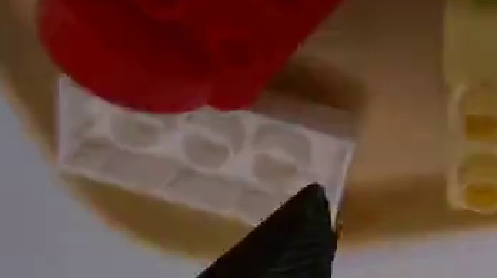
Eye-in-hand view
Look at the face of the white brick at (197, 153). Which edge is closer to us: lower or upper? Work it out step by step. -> Normal (right, down, forward): x=-0.35, y=0.61, z=-0.71
Result: Upper.
